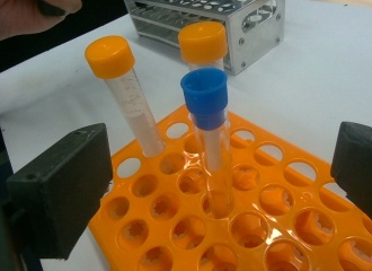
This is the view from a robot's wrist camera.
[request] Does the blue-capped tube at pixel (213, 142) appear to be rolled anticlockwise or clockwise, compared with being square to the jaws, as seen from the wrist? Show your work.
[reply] Ends: lower (224, 217); upper (203, 68)
Axis, upper to lower (right, down, forward): (0.18, 0.68, 0.71)
Fingers: (0.06, -0.31, 0.95)
Result: anticlockwise
